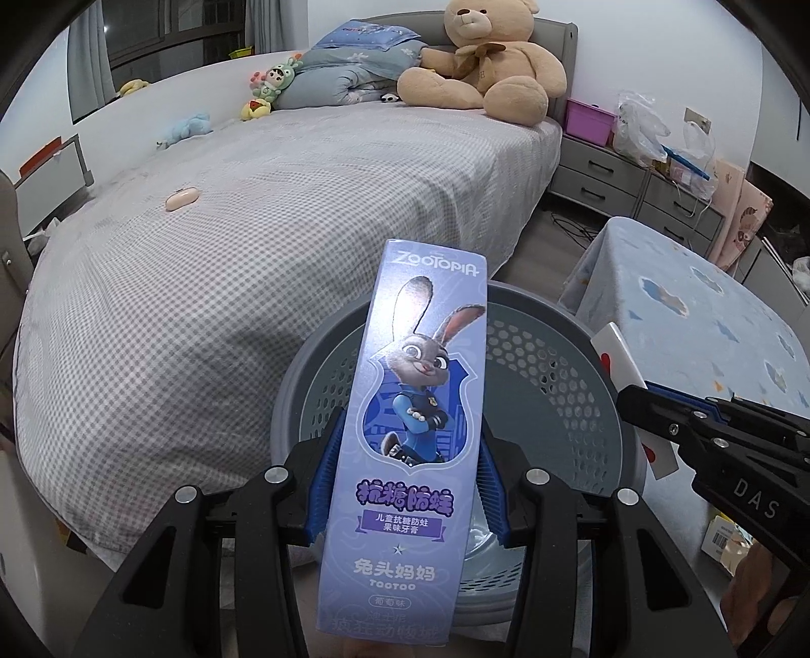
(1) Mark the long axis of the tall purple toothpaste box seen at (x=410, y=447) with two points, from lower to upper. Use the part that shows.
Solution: (x=380, y=643) and (x=436, y=244)
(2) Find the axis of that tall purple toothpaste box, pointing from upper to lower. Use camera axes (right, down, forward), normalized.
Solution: x=-0.14, y=0.88, z=-0.46
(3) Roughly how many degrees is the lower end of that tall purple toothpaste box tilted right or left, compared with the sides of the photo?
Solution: left by 8°
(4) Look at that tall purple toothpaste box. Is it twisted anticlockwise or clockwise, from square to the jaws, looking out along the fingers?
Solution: clockwise
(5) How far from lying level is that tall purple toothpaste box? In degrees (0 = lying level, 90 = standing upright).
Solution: 16°
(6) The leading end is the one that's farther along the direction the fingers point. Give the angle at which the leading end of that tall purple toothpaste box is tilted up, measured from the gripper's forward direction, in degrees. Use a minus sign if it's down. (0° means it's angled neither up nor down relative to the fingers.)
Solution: 50
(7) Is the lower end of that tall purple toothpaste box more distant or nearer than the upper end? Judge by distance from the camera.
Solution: nearer
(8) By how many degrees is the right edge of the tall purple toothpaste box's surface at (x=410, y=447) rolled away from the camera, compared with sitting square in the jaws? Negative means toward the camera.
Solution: 4
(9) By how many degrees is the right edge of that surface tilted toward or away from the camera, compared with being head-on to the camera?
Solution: away by 5°
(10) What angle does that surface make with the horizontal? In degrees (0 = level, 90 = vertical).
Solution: 17°
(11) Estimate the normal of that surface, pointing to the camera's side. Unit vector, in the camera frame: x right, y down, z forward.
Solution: x=0.07, y=-0.45, z=-0.89
